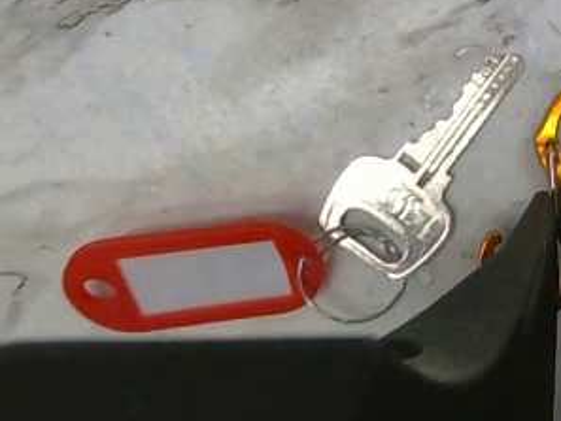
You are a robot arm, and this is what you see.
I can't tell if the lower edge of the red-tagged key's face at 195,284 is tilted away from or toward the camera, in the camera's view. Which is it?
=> away from the camera
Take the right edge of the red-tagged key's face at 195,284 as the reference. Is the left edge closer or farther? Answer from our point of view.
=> farther
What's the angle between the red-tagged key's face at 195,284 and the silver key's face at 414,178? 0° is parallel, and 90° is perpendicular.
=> 18°
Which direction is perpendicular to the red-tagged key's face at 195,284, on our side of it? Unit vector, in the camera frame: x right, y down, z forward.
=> [-0.26, 0.45, -0.85]
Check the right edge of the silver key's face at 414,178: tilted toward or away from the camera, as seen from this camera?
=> toward the camera
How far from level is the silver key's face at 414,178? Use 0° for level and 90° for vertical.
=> 1°
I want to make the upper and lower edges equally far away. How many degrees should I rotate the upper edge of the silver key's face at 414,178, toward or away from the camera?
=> turn it away from the camera by 7°
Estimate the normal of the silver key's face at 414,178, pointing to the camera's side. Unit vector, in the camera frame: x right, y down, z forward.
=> [-0.32, 0.15, -0.93]
